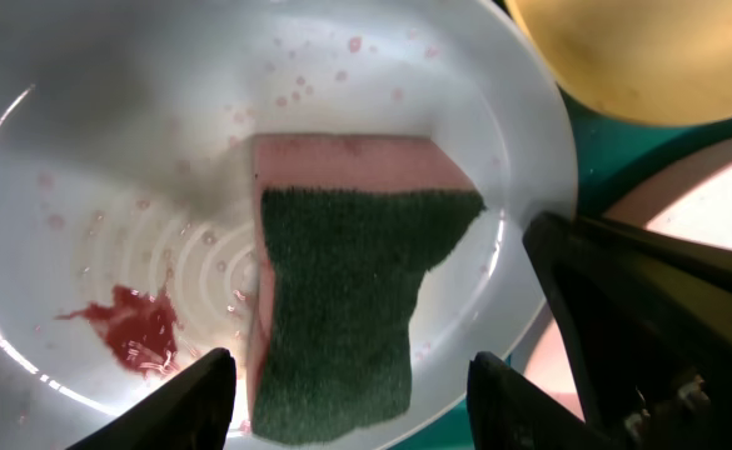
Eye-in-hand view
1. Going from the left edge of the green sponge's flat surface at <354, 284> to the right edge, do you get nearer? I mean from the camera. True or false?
False.
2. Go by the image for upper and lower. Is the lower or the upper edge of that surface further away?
The lower edge.
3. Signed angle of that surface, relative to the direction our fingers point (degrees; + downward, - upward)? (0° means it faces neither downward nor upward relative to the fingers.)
6
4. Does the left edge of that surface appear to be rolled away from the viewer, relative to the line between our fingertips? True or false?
False.
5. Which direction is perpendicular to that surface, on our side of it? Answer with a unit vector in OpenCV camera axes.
x=0.26, y=0.52, z=-0.81
